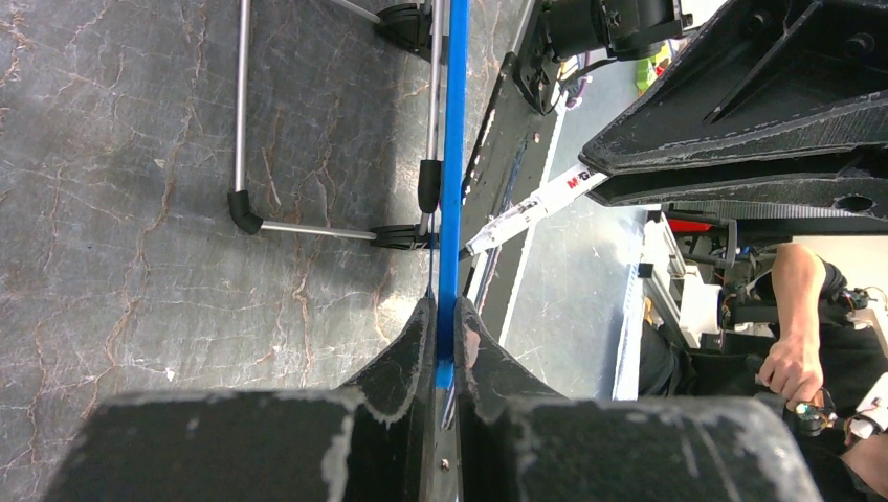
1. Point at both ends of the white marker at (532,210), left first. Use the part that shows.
(467,251) and (601,167)
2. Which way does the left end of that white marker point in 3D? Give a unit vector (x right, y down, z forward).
[-0.84, 0.53, -0.07]
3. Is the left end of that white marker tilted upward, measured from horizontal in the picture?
no
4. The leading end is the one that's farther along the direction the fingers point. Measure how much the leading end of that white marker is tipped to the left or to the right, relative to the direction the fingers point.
62° right
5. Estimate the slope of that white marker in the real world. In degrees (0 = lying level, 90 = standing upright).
37°
